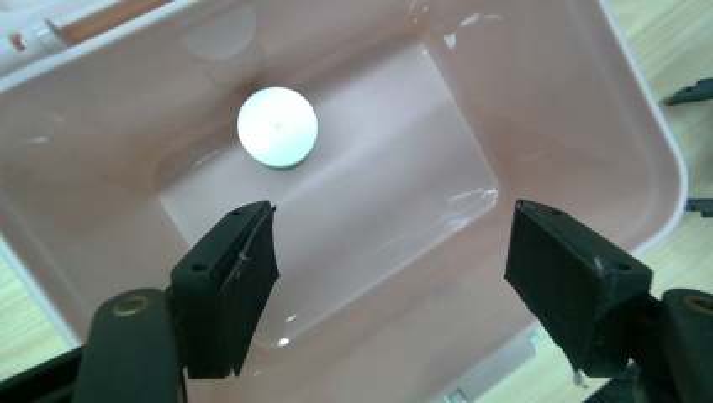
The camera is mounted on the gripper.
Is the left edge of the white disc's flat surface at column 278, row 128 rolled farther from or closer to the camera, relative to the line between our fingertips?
closer

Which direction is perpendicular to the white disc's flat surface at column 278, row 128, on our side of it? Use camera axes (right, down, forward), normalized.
[0.16, 0.04, -0.99]

